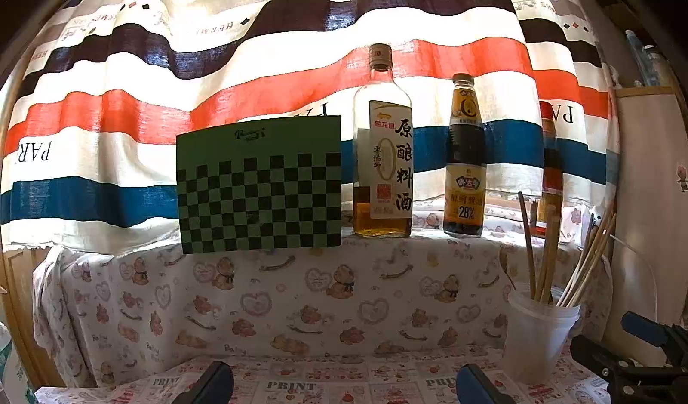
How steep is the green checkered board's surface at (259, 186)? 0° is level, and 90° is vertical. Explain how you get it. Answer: Normal (right, down, forward): (0.08, 0.06, -0.99)
Up: (0.00, -1.00, 0.00)
Result: 86 deg
